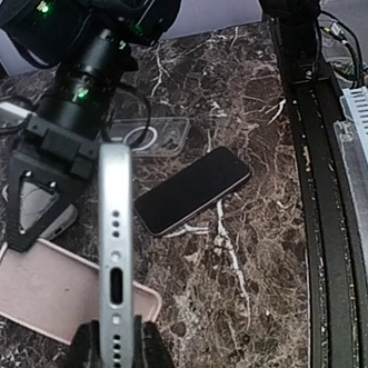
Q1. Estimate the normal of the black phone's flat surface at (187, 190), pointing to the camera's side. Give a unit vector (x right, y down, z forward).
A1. x=-0.26, y=-0.63, z=-0.73

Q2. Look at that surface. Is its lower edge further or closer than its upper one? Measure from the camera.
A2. Closer

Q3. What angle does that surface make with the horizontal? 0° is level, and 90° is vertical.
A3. 2 degrees

